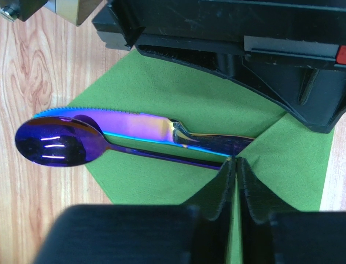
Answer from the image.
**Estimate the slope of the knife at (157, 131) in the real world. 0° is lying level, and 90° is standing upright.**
0°

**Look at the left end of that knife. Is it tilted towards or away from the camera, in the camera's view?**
Away

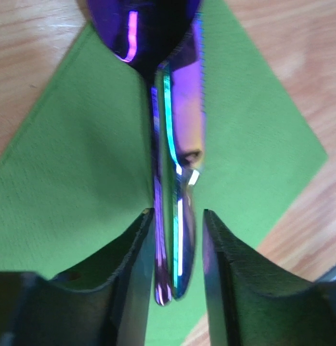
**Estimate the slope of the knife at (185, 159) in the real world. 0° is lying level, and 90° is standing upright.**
2°

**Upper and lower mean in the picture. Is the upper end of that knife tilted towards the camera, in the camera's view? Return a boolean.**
True

